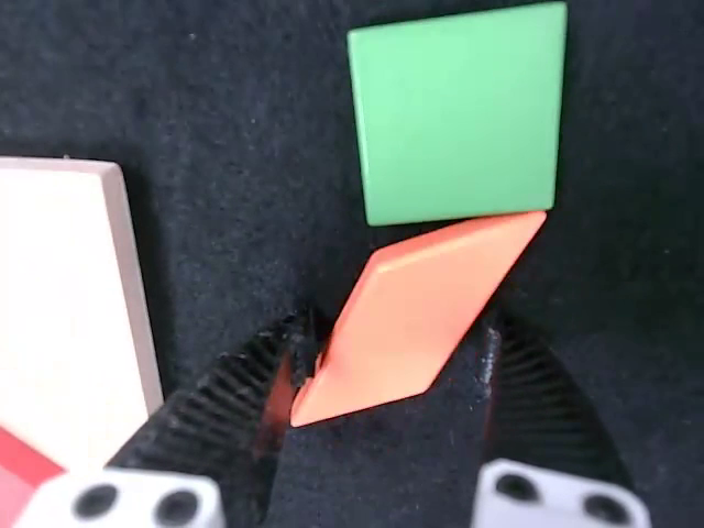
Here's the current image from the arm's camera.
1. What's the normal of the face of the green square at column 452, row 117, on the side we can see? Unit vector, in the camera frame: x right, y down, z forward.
(-0.04, 0.45, -0.89)
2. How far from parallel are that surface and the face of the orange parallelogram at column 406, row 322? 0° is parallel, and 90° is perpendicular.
7°
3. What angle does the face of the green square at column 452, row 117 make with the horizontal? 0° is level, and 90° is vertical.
1°
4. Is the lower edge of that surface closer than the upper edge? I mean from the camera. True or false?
false
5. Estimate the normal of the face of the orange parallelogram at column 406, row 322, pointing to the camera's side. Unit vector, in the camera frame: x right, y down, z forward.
(0.02, 0.54, -0.84)
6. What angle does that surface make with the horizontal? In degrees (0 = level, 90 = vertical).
6°
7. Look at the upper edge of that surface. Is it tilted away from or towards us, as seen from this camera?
towards
